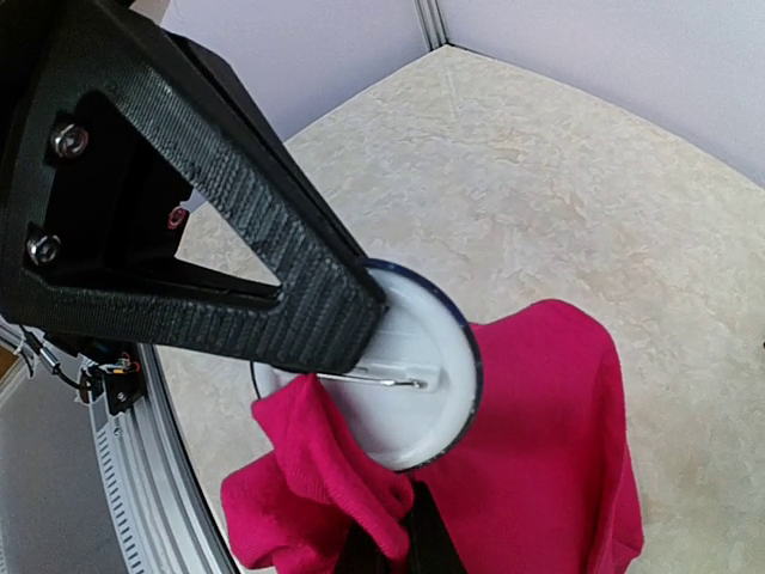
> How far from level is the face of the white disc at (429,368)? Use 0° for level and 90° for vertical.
52°
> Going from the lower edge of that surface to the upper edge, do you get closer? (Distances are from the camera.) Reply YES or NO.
YES
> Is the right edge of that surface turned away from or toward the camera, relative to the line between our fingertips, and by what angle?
Toward by 11°
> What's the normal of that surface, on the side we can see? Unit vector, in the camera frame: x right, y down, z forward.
[-0.20, 0.32, -0.93]
